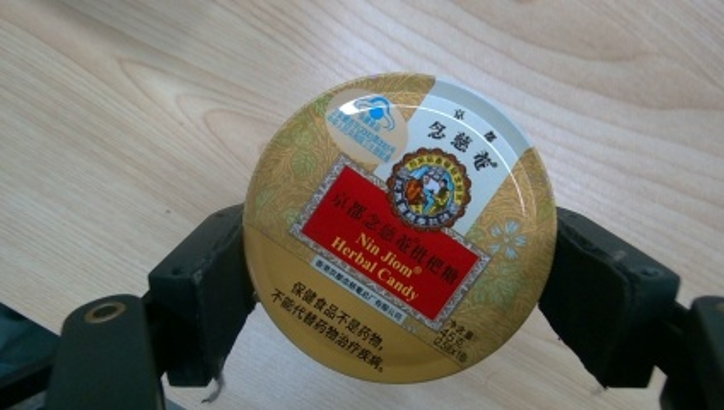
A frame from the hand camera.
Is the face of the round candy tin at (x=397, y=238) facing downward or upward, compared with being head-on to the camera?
Down.
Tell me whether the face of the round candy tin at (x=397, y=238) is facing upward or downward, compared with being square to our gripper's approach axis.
Up.
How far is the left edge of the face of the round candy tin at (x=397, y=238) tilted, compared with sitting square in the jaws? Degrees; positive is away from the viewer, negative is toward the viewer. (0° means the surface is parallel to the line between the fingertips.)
2
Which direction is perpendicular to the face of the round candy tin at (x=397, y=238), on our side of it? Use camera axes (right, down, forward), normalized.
x=-0.02, y=0.11, z=-0.99
